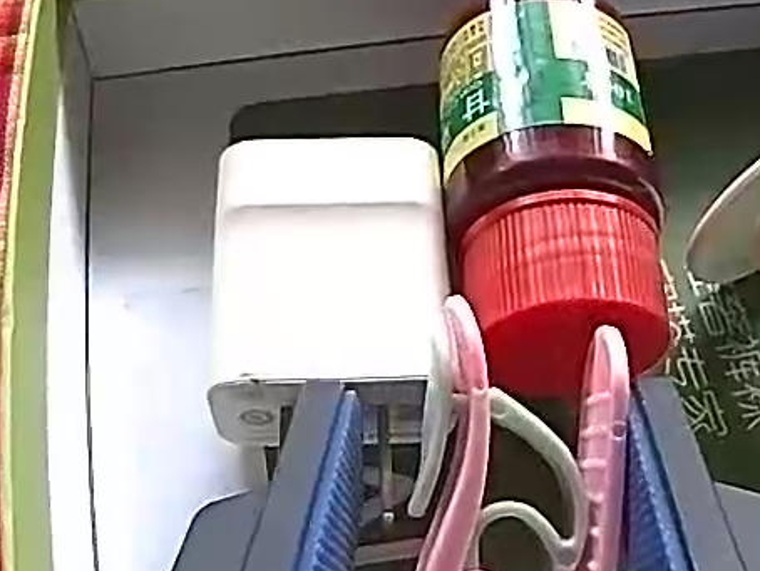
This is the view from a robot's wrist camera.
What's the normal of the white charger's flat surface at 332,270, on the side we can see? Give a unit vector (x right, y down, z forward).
x=-0.04, y=-0.51, z=-0.86

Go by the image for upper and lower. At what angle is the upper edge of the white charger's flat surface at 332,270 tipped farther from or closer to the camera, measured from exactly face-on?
farther by 32 deg

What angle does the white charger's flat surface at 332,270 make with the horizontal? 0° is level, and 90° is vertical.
3 deg

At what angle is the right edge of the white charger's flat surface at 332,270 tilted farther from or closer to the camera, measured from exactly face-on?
closer by 5 deg

